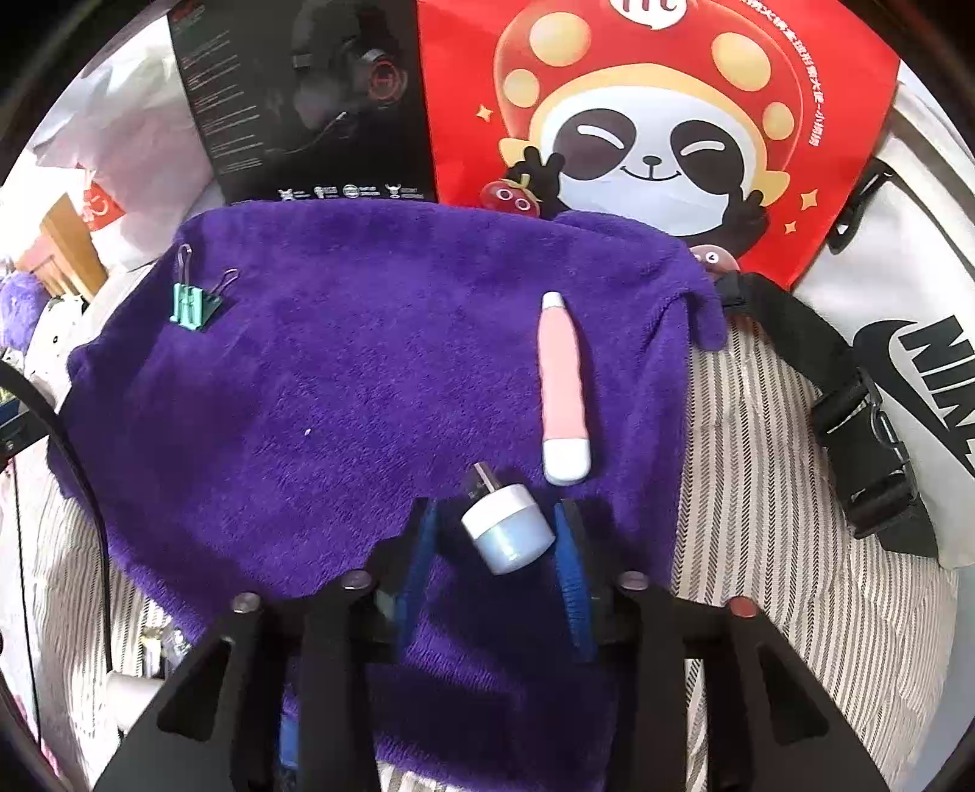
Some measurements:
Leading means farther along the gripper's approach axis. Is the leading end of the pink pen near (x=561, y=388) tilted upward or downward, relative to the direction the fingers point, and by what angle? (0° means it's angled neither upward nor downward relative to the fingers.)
Up by 47°
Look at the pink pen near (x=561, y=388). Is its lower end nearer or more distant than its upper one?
Nearer
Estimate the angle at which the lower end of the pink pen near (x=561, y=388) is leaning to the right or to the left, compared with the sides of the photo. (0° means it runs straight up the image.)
Right by 5°
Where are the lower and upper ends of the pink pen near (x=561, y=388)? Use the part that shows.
(x=568, y=485) and (x=552, y=291)
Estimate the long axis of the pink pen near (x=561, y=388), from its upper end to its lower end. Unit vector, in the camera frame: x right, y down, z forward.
x=-0.03, y=0.86, z=-0.52
